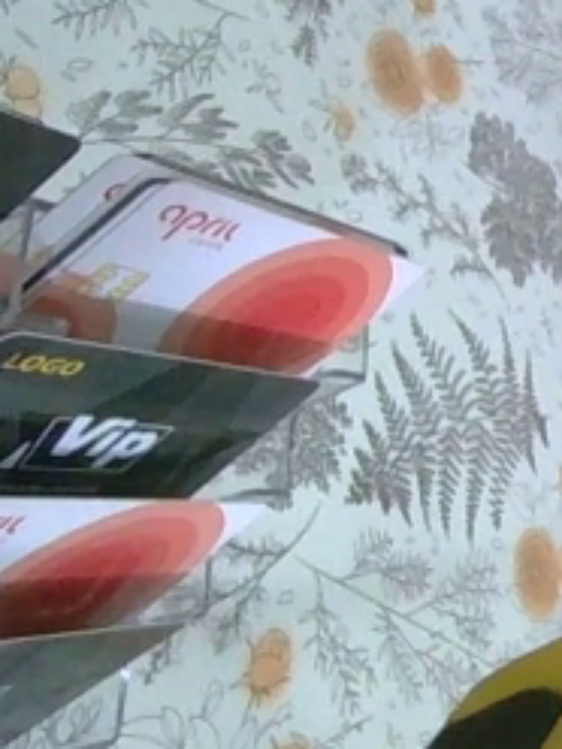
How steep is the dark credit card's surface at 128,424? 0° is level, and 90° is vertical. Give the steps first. Normal (right, down, forward): (0.43, 0.76, -0.49)
Up: (0.79, -0.17, -0.59)
Result: 60°
